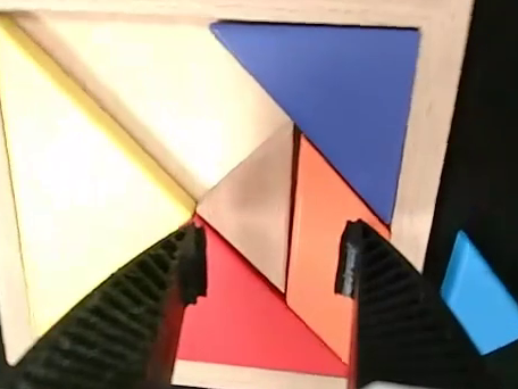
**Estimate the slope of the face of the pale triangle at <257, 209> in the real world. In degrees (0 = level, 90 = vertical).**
2°

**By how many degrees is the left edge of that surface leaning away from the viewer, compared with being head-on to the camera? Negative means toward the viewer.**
6

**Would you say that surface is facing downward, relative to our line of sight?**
yes

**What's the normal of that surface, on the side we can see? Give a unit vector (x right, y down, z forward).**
x=-0.09, y=0.39, z=-0.91

